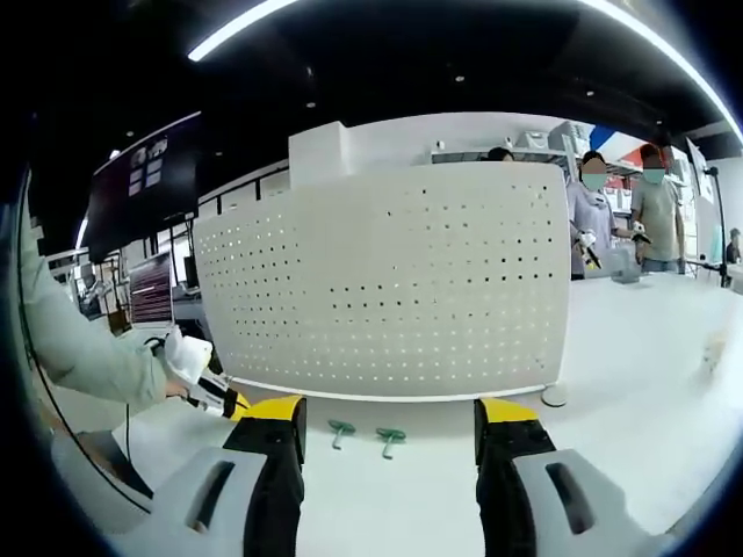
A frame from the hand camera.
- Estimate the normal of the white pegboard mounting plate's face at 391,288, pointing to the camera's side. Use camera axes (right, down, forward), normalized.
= [-0.24, 0.19, -0.95]
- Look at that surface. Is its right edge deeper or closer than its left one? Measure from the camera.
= Closer.
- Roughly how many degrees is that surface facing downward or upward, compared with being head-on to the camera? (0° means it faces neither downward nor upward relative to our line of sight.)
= Downward by 13°.
